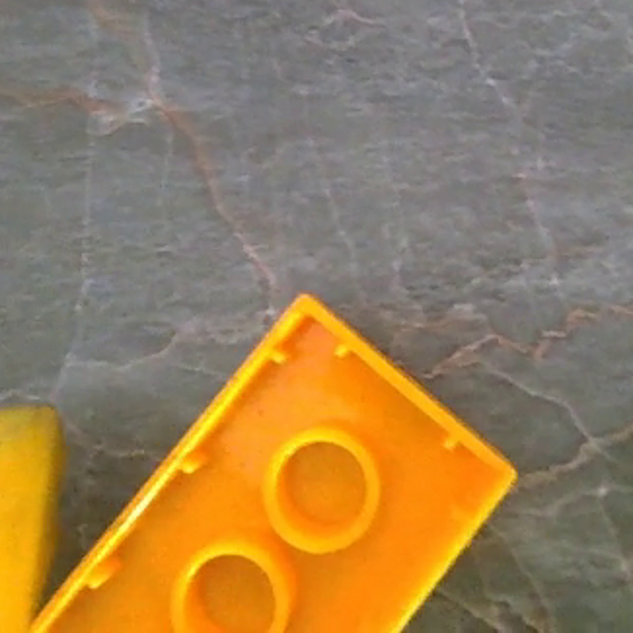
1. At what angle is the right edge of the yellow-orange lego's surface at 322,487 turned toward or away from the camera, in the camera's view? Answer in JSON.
{"direction": "toward", "degrees": 9}
